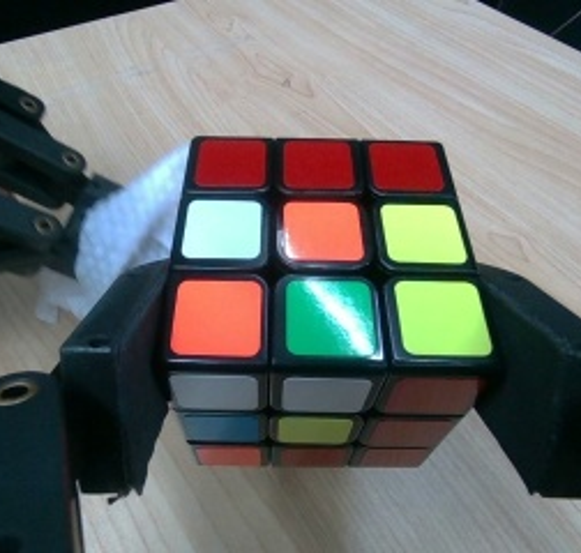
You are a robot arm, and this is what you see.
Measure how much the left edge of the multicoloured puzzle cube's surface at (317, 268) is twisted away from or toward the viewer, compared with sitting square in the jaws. 1 degree toward
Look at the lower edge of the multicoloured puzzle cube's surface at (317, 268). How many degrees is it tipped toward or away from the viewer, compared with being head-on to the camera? 32 degrees toward
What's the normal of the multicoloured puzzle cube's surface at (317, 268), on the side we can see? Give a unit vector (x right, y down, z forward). x=0.06, y=-0.52, z=-0.85
